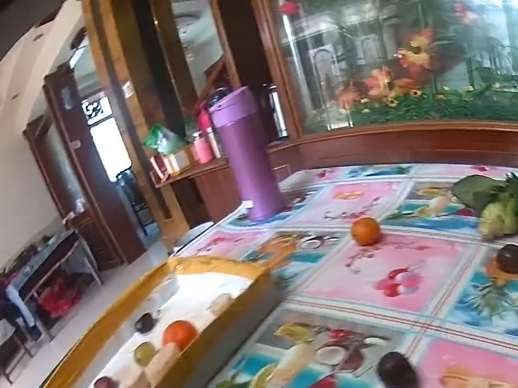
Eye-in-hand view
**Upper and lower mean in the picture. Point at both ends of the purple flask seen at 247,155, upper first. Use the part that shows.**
226,93 and 270,217

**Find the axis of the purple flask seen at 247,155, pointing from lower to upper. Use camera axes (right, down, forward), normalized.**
x=-0.36, y=-0.91, z=-0.20

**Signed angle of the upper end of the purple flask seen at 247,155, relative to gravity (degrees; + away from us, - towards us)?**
2

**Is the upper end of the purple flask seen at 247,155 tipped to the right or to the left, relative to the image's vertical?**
To the left

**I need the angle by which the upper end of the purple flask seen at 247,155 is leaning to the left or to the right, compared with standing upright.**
To the left by 1 deg

